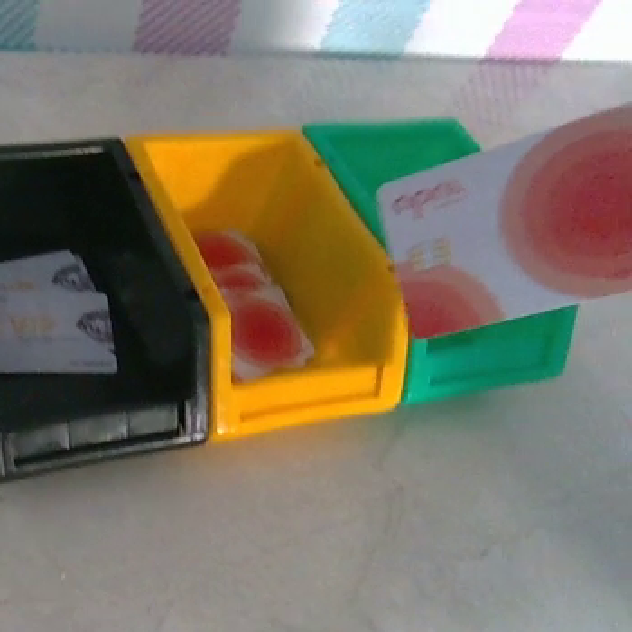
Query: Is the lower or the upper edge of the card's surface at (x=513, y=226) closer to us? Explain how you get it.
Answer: Normal (right, down, forward): (-0.32, -0.08, -0.94)
Result: lower
